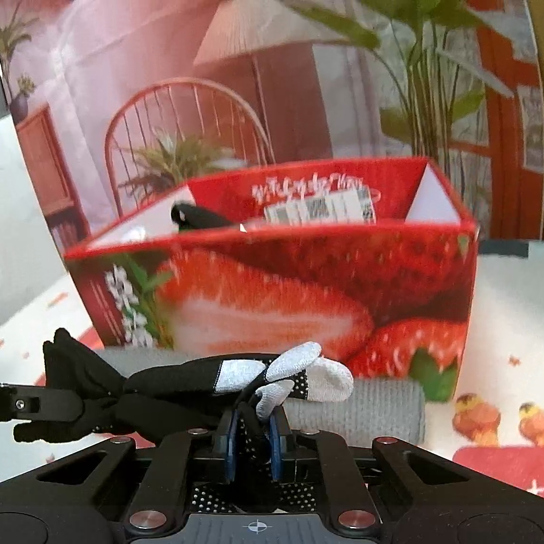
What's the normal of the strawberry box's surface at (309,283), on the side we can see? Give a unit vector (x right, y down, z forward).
x=-0.30, y=0.46, z=-0.83
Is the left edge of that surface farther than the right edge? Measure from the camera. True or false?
true
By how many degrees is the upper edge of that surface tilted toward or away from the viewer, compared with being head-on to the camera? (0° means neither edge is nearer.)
toward the viewer by 30 degrees
